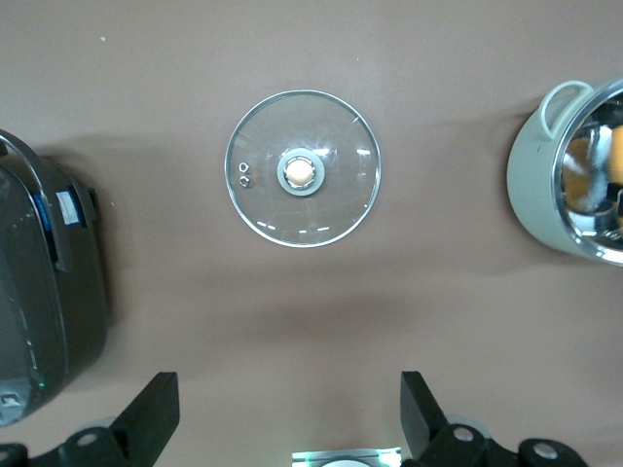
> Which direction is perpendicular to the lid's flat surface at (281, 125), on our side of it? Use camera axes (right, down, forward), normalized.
[-0.02, 0.16, -0.99]
